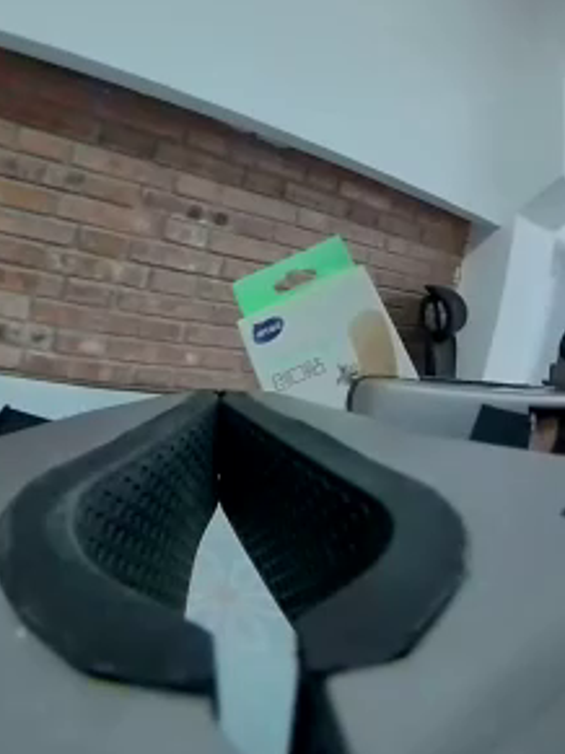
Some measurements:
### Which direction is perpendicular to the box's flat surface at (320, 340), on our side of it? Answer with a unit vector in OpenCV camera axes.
(-0.09, 0.02, -1.00)

